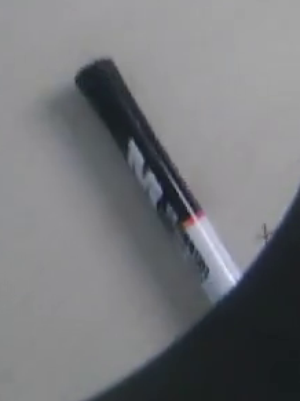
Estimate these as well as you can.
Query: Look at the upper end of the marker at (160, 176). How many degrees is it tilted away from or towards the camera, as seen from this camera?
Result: Away by 3 degrees
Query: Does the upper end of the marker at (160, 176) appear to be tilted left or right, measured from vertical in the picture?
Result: Left
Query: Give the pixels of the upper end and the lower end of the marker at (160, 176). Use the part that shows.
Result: (89, 64) and (230, 291)
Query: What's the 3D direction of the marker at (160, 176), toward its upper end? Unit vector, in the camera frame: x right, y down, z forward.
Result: (-0.53, -0.85, 0.04)
